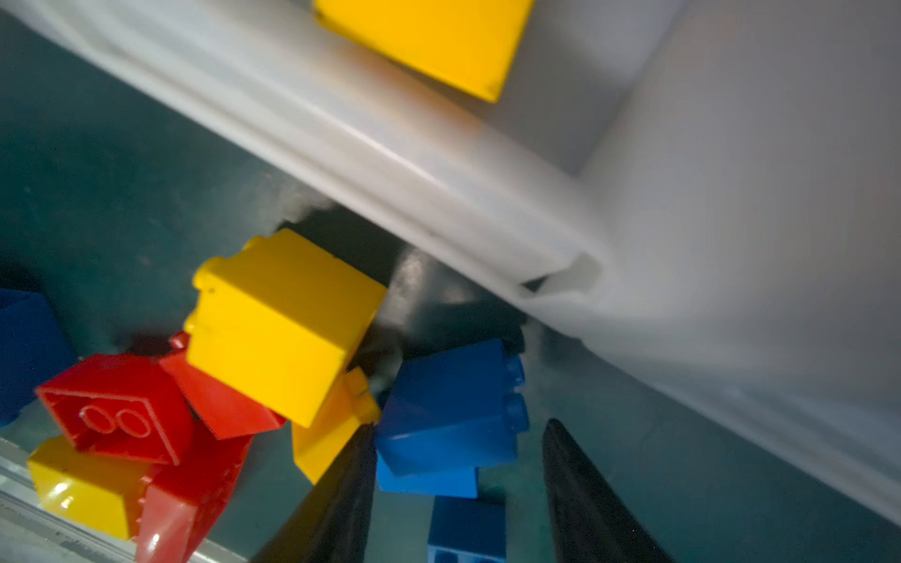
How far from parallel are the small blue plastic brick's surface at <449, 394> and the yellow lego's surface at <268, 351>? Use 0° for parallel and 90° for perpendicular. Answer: 86 deg
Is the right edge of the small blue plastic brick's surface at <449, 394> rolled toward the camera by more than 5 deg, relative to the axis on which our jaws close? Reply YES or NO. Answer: YES
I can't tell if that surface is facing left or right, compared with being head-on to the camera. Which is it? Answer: left
